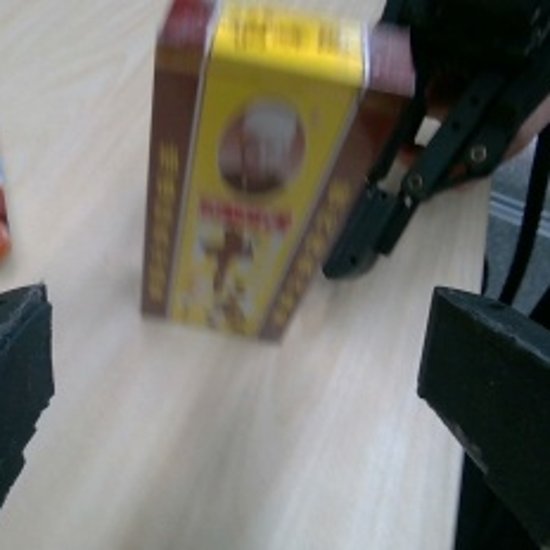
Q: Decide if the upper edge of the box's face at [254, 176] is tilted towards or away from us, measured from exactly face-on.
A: towards us
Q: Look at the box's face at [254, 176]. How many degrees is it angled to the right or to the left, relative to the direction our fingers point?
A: to the left by 12°
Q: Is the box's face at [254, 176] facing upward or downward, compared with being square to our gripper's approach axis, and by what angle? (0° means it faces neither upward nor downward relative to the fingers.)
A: downward by 34°
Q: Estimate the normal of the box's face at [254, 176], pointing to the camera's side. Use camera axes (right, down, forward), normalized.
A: [-0.08, 0.76, -0.65]
